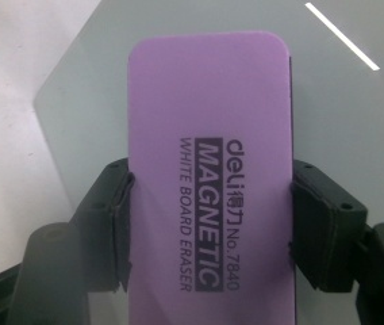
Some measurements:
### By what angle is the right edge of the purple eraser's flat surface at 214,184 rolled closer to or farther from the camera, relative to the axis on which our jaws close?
Closer by 8°.

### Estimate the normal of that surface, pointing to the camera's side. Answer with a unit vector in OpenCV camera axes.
x=-0.09, y=-0.02, z=-1.00

